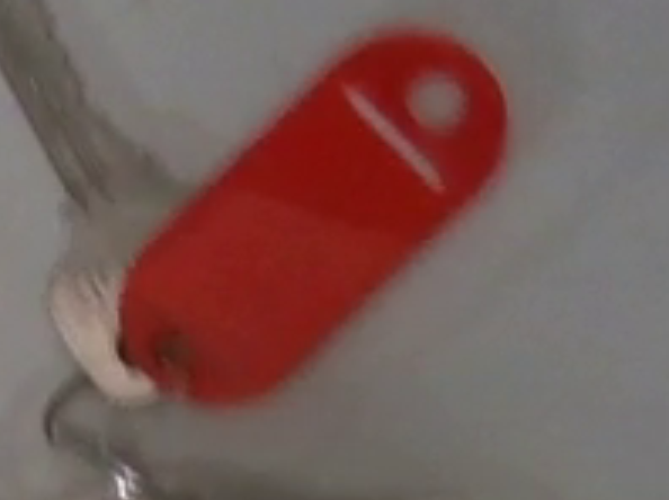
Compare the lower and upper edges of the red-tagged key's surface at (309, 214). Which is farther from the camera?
Upper.
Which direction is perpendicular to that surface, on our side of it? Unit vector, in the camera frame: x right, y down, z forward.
x=0.01, y=-0.20, z=-0.98
